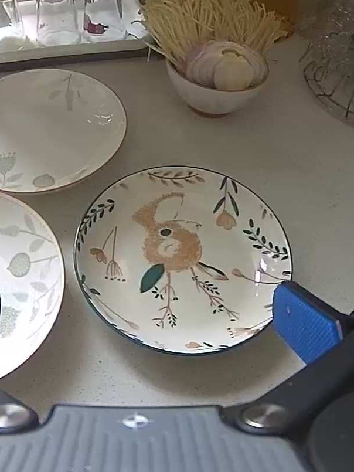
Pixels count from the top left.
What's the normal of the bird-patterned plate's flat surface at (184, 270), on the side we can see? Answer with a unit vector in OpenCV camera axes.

[0.12, -0.54, -0.83]

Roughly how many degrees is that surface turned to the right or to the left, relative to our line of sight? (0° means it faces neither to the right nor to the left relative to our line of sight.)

Right by 9°

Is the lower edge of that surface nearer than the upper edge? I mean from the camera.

Yep

